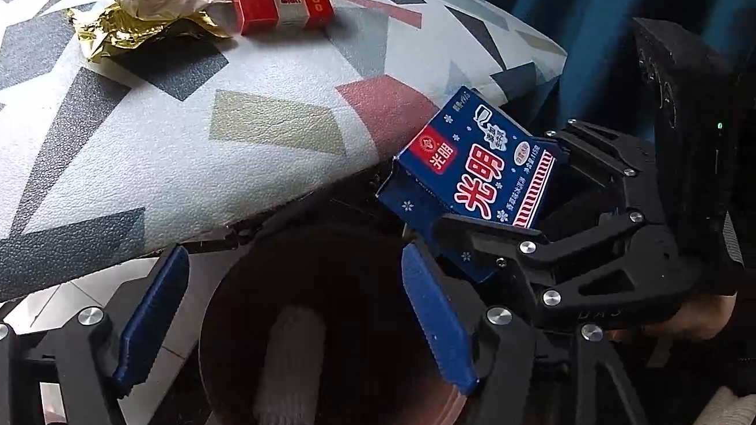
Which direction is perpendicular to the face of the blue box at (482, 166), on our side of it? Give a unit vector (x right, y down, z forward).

x=0.28, y=-0.39, z=-0.88

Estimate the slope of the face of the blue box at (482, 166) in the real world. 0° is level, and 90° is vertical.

10 degrees.

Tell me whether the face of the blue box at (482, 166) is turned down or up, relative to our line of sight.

Up.

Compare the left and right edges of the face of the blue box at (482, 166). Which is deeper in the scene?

Right.

